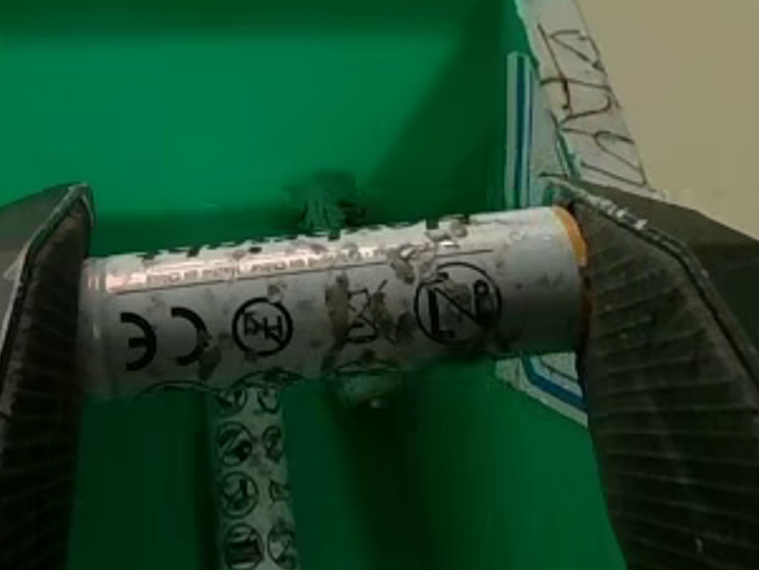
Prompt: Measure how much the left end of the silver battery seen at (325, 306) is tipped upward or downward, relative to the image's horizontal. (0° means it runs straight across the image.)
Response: 8 deg down.

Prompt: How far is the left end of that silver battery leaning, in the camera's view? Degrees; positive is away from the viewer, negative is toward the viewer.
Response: -10

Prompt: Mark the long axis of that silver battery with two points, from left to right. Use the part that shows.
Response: (80, 340) and (586, 270)

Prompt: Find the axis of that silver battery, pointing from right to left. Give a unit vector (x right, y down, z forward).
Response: [-0.97, 0.15, -0.22]

